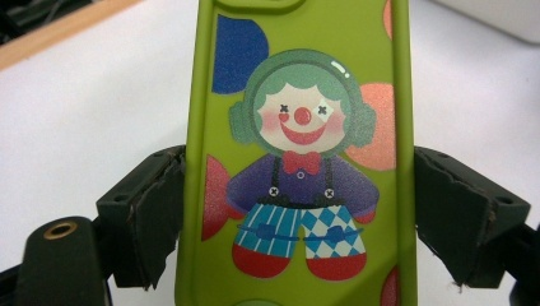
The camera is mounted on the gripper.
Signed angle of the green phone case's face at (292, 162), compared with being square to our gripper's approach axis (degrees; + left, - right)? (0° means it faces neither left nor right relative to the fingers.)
1
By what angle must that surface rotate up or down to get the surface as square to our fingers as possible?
turn it 26 degrees down
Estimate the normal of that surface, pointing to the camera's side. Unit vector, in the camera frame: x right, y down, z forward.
(-0.02, -0.14, -0.99)
